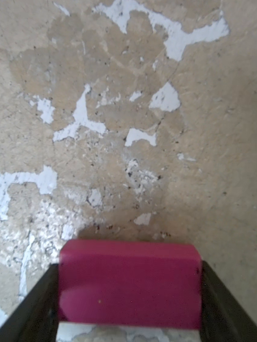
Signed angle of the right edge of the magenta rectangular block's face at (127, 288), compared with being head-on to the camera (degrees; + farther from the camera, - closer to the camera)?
-3

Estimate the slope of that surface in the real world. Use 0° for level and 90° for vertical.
1 degree.

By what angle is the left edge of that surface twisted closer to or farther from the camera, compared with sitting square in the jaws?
Farther by 4 degrees.

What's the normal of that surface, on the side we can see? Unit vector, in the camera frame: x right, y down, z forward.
(-0.04, 0.01, -1.00)

